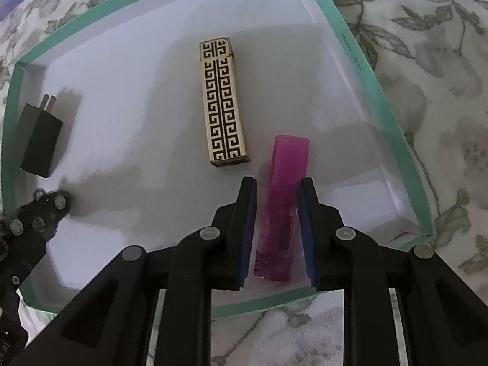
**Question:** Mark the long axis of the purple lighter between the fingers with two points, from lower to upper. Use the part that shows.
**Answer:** 270,280 and 291,136

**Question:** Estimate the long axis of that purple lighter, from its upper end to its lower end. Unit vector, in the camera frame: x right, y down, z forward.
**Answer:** (-0.17, 0.98, -0.05)

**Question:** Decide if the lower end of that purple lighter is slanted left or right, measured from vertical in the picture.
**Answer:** left

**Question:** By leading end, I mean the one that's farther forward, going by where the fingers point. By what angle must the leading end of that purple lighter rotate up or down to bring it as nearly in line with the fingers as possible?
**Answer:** turn it 56 deg down

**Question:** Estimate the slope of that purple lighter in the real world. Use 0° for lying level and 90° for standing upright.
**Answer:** 1 deg

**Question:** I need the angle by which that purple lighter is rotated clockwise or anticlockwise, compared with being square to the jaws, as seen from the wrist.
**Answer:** 10 deg clockwise

